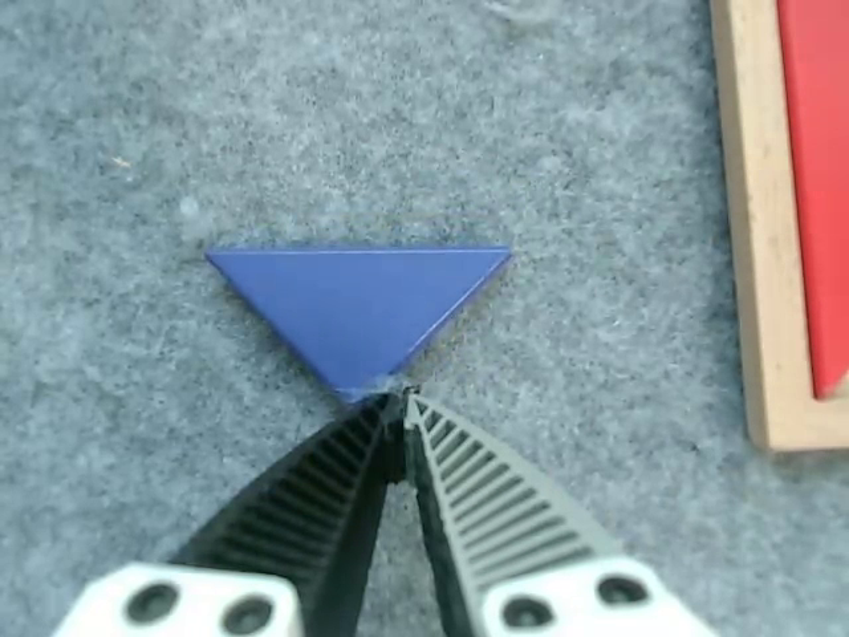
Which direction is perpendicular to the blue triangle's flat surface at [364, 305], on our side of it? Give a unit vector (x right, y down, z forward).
(-0.04, -0.04, -1.00)
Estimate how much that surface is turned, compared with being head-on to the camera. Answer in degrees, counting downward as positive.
-3
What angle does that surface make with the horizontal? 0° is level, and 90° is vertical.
0 deg
